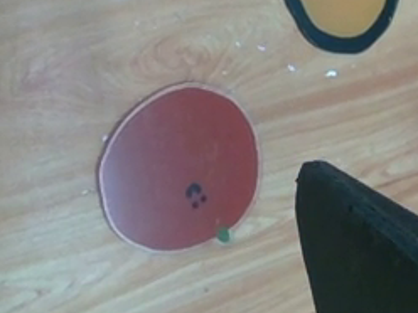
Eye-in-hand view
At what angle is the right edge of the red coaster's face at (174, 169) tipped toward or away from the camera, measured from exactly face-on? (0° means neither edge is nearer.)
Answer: 29 degrees away from the camera
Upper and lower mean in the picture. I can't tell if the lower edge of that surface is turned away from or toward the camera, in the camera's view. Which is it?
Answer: Away from the camera
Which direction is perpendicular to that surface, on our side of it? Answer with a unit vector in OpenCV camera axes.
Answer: [0.52, 0.11, -0.85]
